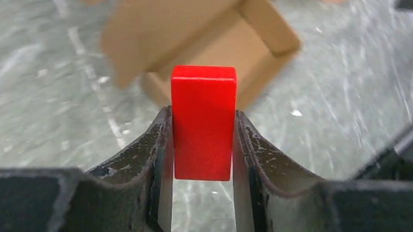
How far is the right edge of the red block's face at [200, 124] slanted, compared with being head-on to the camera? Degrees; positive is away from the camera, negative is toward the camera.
-2
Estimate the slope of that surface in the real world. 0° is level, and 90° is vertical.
44°.
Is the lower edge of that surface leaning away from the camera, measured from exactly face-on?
Yep.
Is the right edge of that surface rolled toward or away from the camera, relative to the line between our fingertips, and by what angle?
1° away from the camera.
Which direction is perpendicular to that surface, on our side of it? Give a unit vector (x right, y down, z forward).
x=-0.01, y=0.50, z=-0.86
